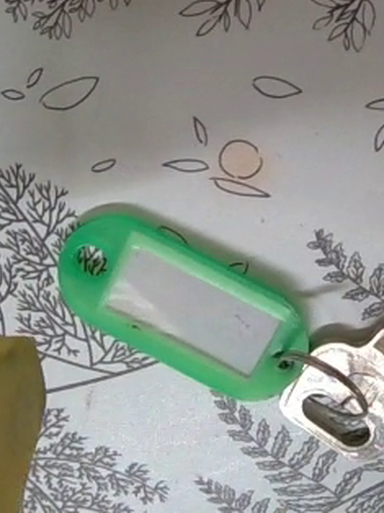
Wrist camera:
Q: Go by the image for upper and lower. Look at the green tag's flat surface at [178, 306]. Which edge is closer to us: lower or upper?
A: The upper edge.
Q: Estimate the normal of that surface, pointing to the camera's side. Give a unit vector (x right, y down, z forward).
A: x=-0.18, y=0.39, z=-0.90
